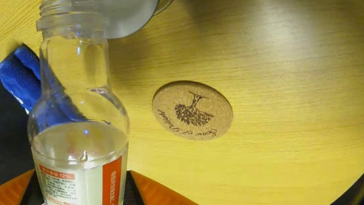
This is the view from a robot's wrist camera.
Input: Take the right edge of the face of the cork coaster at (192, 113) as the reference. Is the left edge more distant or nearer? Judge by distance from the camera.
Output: more distant
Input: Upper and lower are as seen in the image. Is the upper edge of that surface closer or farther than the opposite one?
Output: closer
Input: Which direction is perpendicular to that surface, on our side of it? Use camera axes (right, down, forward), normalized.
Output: [-0.27, 0.62, -0.74]
